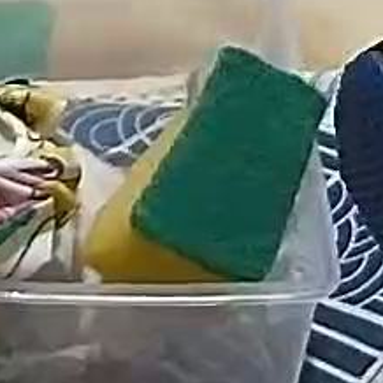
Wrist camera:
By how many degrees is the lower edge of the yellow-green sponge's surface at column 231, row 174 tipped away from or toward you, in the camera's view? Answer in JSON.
{"direction": "toward", "degrees": 29}

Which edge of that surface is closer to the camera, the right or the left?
the left edge

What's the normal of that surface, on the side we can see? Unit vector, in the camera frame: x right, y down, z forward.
[0.38, -0.43, -0.82]

